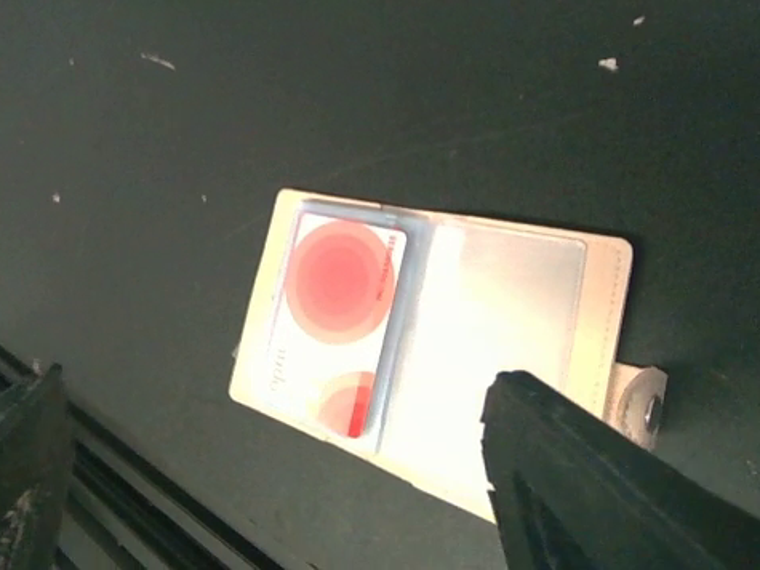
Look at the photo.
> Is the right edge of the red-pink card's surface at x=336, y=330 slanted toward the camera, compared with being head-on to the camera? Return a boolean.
True
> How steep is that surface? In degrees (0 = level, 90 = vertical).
0°
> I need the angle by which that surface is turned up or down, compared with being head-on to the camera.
Up by 4°
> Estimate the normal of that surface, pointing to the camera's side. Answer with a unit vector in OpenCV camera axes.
x=-0.50, y=-0.11, z=-0.86
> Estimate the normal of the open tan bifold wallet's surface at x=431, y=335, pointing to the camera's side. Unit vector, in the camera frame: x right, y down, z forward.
x=-0.45, y=-0.11, z=-0.89
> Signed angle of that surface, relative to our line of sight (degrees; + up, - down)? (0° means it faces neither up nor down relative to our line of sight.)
3
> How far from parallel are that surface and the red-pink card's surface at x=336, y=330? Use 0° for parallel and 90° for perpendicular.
3°
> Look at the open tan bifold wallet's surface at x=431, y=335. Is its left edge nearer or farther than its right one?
Farther
